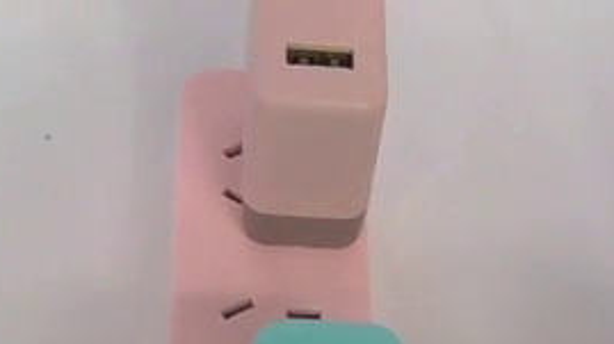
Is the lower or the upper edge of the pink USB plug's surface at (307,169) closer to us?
The upper edge.
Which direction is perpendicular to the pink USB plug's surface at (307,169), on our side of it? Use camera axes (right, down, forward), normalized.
(-0.03, 0.68, -0.73)
